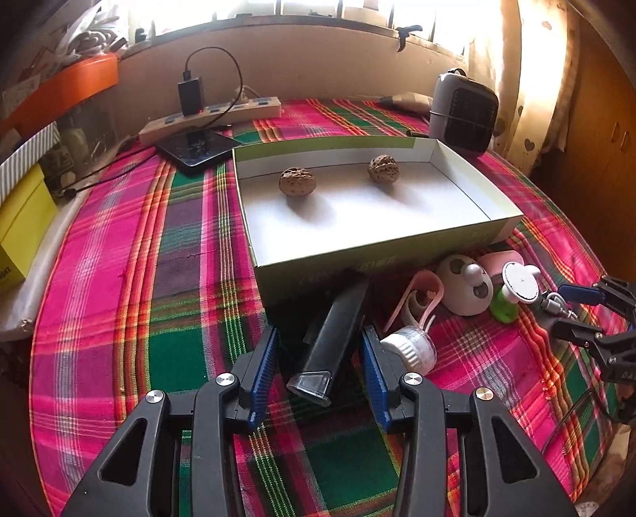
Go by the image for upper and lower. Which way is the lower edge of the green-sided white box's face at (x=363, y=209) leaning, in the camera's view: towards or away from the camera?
Towards the camera
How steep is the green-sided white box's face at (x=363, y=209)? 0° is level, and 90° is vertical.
1 degree
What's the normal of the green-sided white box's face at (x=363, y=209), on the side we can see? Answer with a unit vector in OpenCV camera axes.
x=0.07, y=-0.64, z=-0.77
